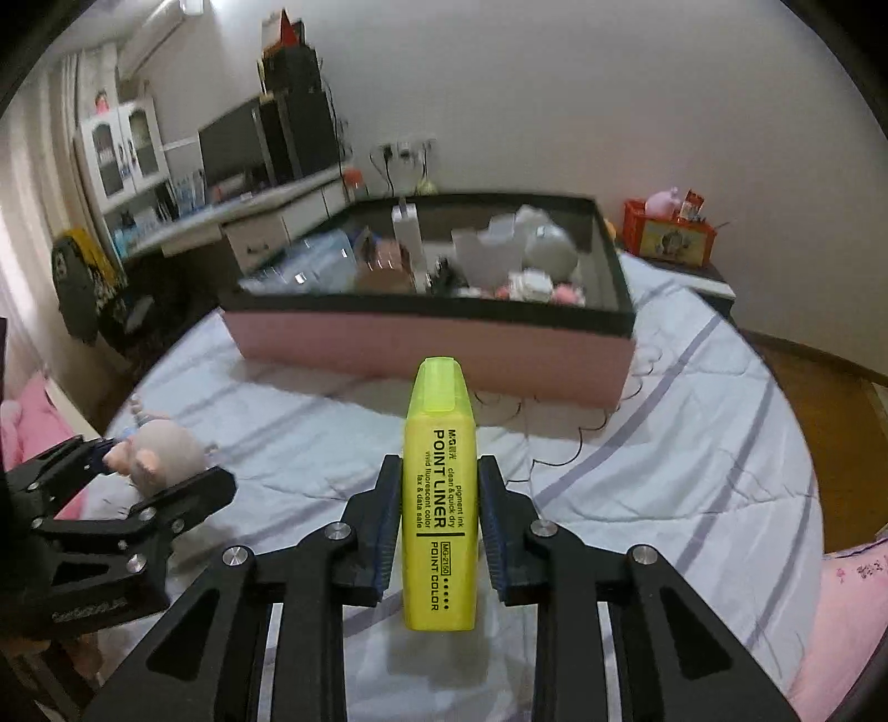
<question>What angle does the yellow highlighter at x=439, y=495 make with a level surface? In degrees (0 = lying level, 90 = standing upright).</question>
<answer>15°.</answer>
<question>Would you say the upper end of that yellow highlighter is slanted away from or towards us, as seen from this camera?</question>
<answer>Away.</answer>
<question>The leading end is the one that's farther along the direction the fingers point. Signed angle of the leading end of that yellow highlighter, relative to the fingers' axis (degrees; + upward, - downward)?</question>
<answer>44</answer>
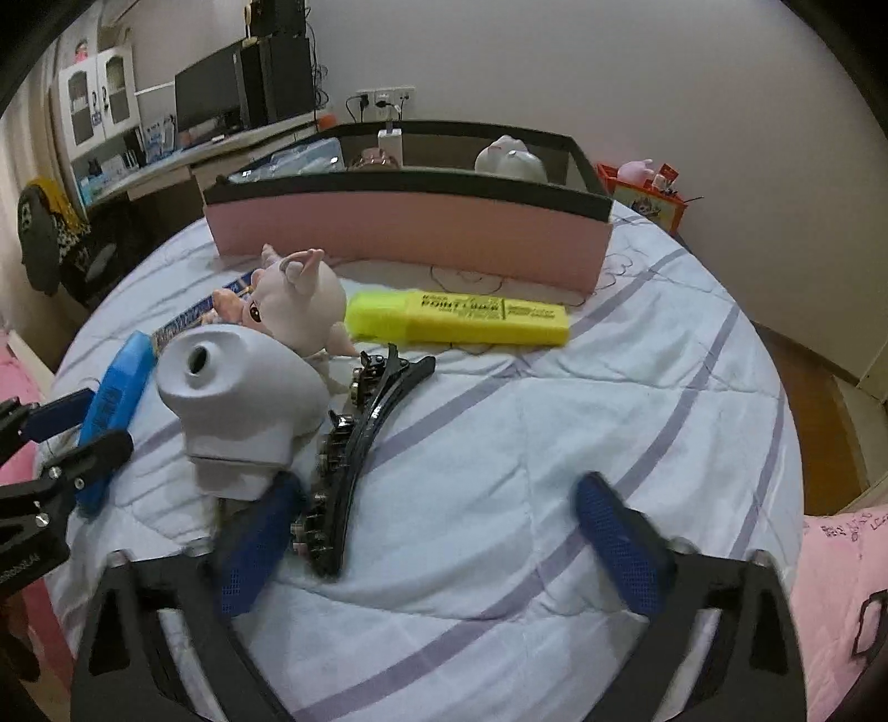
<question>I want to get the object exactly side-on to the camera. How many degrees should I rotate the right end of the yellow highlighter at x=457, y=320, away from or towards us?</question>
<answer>Turn it 1° away from us.</answer>
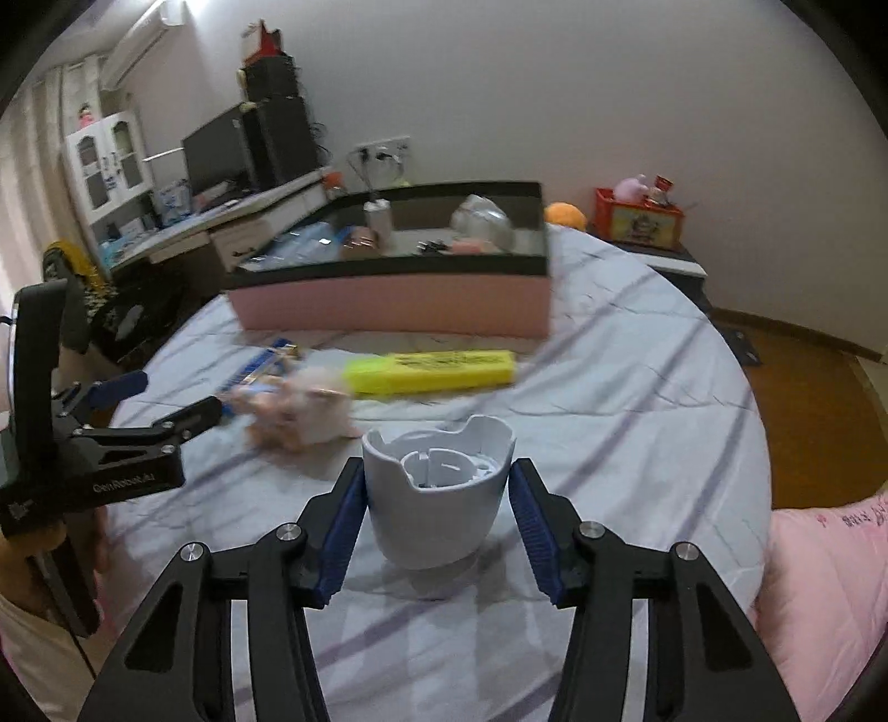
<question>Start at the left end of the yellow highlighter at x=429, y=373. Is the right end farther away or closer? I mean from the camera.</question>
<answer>Closer.</answer>
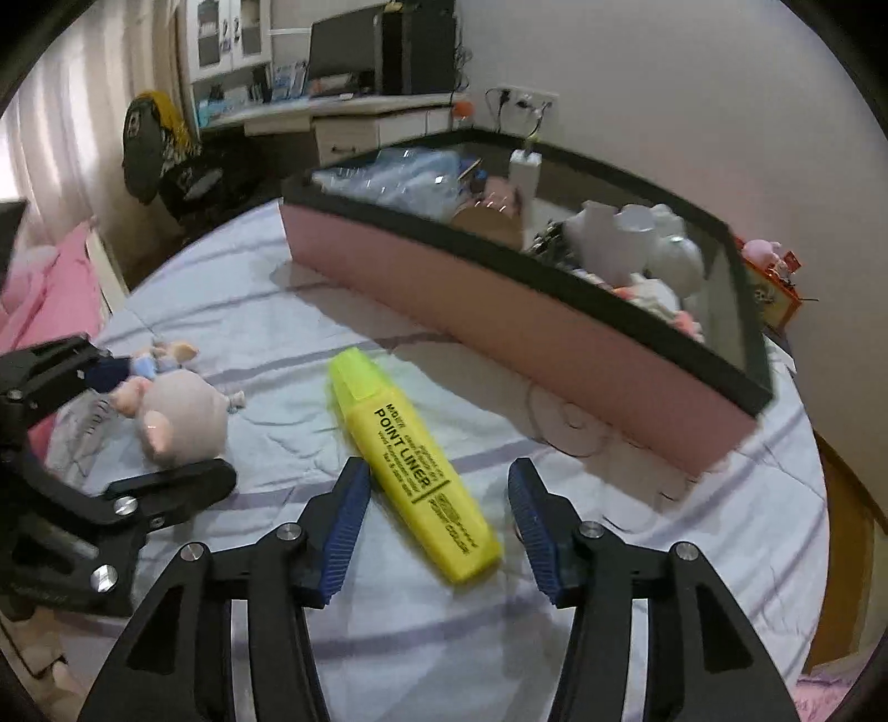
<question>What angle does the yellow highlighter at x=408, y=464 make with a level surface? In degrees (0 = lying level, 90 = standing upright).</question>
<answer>4°.</answer>
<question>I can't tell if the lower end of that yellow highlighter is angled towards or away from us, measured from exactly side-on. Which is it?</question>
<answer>Towards.</answer>
